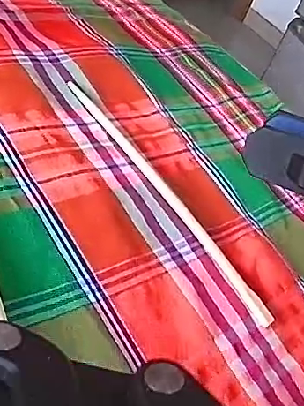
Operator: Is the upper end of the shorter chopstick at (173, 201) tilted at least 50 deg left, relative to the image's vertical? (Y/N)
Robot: N
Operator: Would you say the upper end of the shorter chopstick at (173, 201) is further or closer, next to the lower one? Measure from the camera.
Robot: Further
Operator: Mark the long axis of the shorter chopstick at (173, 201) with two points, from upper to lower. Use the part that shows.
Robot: (68, 81) and (269, 326)
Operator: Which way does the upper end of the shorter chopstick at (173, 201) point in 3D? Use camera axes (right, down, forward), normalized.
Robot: (-0.63, -0.73, 0.28)
